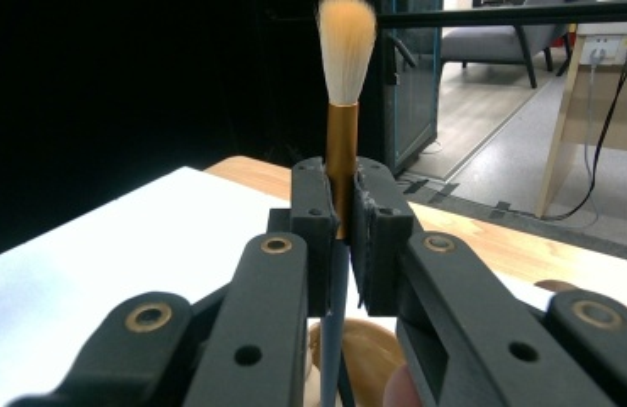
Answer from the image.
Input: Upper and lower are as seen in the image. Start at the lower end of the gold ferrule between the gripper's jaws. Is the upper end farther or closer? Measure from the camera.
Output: closer
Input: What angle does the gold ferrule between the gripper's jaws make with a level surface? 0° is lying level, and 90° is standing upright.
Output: 78 degrees
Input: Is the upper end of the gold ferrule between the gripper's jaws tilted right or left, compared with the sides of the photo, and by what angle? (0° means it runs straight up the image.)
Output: 0 degrees
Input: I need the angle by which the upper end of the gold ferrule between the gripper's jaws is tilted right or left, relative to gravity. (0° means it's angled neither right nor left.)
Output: 3 degrees right
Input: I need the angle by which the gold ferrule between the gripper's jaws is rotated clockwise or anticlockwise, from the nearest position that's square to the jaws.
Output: 2 degrees anticlockwise
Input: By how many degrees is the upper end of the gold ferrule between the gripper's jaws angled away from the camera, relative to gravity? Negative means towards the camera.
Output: 11
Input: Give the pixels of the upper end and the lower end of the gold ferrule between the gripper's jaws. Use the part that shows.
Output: (341, 104) and (342, 238)
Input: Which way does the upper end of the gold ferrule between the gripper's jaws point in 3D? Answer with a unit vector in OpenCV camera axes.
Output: (-0.03, -0.94, -0.34)
